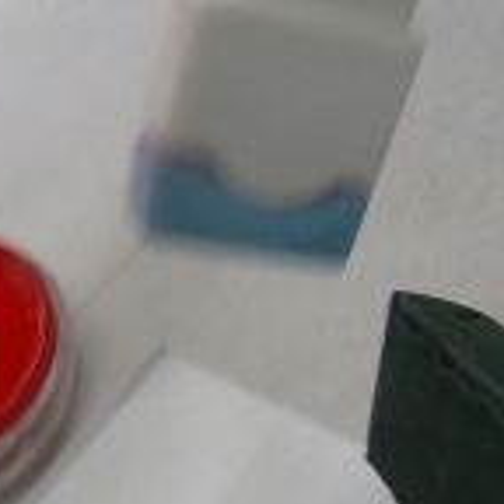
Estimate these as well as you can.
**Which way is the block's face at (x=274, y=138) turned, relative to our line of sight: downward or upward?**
downward

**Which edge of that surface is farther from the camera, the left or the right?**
the right edge

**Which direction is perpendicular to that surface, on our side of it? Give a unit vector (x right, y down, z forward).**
[0.24, 0.42, -0.88]

